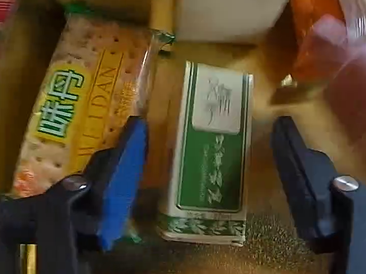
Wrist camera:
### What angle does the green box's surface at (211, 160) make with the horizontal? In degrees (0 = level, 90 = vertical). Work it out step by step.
Normal (right, down, forward): x=0.09, y=-0.17, z=-0.98
Up: x=0.09, y=-0.20, z=-0.98
Result: 2°

